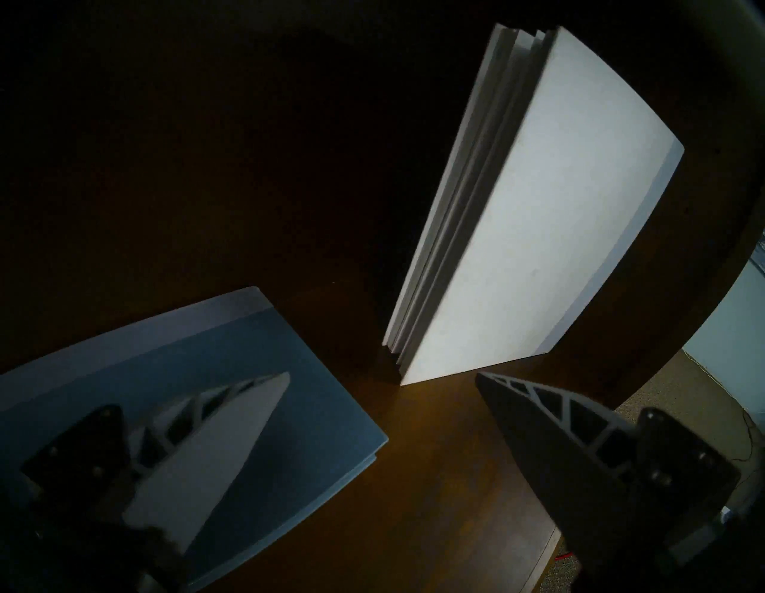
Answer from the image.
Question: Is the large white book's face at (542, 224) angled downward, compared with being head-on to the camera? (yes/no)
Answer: yes

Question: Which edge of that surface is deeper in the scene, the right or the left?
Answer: right

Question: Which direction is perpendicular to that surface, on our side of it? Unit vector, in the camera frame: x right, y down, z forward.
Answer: (0.36, 0.65, -0.67)

